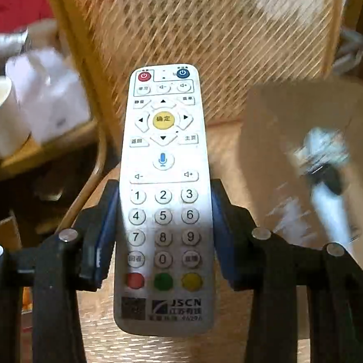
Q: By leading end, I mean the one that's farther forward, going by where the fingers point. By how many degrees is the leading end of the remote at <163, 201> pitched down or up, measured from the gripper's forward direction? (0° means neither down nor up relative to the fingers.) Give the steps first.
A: Ends: upper <164, 64>; lower <161, 336>
Axis, lower to upper (right, down, forward): [-0.02, -0.94, 0.34]
Fingers: [-0.07, -0.48, 0.87]
Result: 41° up.
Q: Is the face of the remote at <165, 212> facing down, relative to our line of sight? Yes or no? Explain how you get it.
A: Normal (right, down, forward): [-0.02, -0.34, -0.94]
Result: No.
